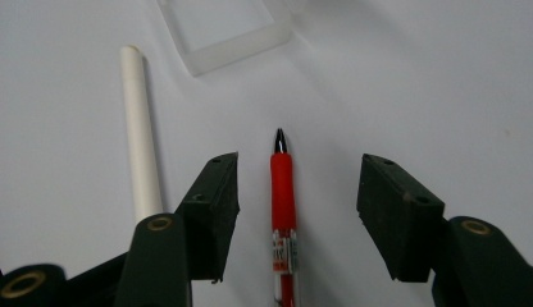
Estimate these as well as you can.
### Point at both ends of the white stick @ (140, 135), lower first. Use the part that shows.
(148, 220) and (131, 47)

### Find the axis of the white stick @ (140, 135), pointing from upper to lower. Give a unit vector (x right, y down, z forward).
x=0.24, y=0.90, z=-0.35

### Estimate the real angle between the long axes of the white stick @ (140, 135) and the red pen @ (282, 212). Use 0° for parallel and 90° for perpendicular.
13 deg

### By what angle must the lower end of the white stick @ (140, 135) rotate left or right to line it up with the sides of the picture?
Turn it 5 deg left

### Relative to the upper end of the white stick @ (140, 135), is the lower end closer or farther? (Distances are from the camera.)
Closer

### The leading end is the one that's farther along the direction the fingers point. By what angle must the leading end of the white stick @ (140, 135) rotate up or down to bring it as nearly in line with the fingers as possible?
Turn it 51 deg down

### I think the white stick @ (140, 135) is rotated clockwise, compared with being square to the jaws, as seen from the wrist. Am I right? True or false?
False

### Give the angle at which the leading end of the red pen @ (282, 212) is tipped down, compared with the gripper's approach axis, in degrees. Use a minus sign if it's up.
-50

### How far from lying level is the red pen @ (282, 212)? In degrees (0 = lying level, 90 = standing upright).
1 deg

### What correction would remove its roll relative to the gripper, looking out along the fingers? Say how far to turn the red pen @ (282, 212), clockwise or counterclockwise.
Turn it 2 deg clockwise

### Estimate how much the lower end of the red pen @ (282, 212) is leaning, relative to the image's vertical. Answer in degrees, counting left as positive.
-2

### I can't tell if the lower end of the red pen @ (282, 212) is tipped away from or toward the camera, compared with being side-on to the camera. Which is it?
Toward the camera

